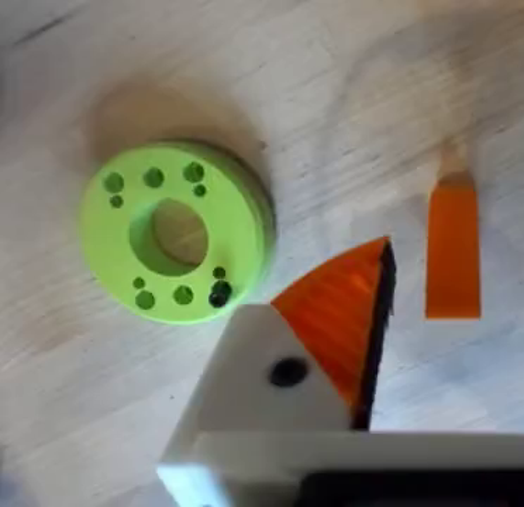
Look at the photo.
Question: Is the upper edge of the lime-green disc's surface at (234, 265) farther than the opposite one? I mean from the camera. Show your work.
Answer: Normal (right, down, forward): [-0.38, 0.16, -0.91]
Result: No

